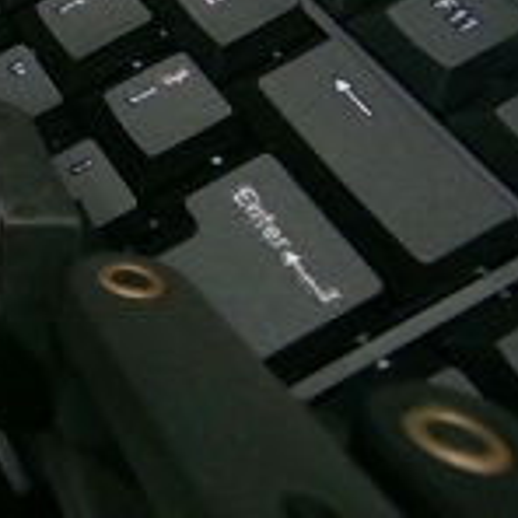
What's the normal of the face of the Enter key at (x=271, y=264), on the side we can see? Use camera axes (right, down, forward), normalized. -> [0.22, -0.28, -0.93]
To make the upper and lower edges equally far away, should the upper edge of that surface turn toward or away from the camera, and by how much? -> turn it toward the camera by 17 degrees
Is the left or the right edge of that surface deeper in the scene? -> right
